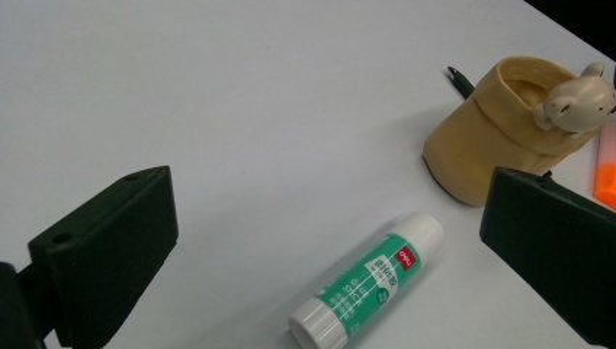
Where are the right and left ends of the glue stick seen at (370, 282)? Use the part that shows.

(438, 223) and (299, 342)

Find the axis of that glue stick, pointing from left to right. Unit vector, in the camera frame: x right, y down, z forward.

[0.77, -0.41, 0.49]

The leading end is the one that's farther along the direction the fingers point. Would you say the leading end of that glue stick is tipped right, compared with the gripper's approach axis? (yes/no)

Yes.

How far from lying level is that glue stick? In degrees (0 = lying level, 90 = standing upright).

0 degrees.

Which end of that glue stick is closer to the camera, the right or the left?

The left end.

